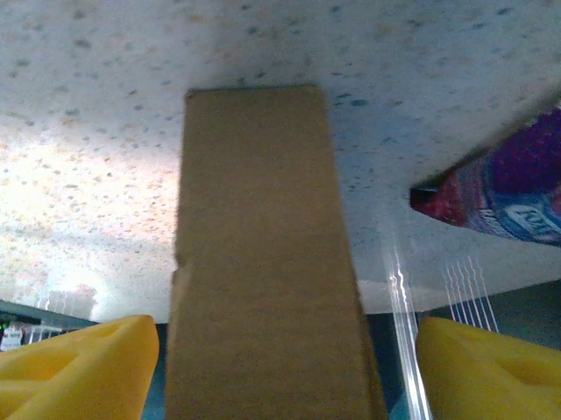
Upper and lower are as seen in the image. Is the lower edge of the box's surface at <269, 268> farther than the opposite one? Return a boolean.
false

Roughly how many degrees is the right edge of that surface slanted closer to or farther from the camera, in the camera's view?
closer to the camera by 3 degrees

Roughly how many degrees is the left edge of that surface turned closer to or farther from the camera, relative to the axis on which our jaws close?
0 degrees

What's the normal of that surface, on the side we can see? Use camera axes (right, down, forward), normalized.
[-0.02, -0.38, -0.92]

